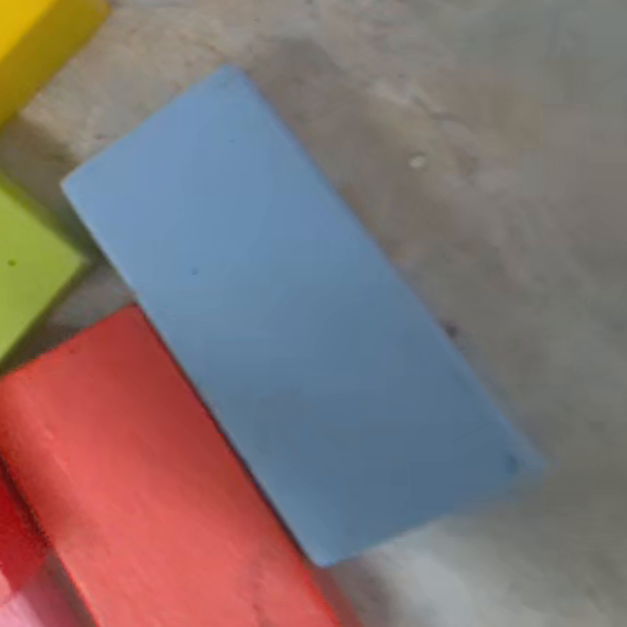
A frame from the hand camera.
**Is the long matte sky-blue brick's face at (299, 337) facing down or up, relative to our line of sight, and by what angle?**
7° down

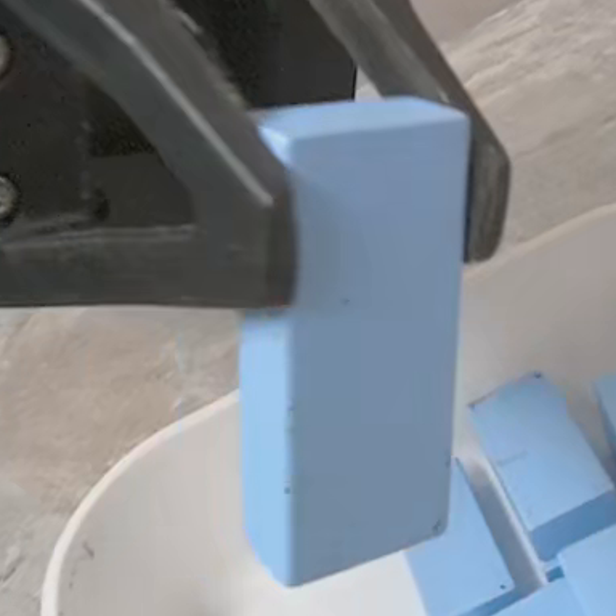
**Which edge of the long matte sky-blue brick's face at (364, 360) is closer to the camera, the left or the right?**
Left

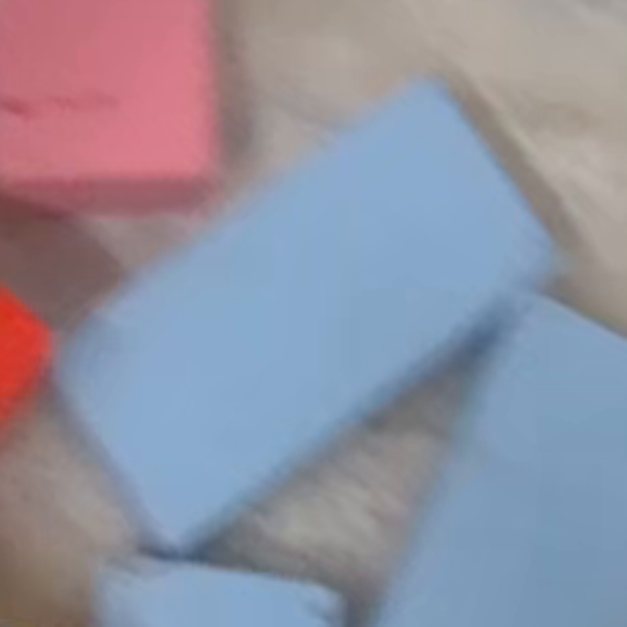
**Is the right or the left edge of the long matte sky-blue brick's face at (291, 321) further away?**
Right

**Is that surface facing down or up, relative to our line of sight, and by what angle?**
15° up

